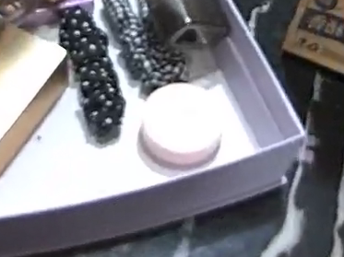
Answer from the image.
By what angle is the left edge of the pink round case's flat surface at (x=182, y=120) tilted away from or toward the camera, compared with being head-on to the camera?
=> 4° toward.
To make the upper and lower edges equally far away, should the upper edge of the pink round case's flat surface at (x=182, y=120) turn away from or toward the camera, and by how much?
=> Turn it 29° toward the camera.
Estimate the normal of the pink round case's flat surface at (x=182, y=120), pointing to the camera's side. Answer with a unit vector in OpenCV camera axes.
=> (0.05, -0.47, -0.88)
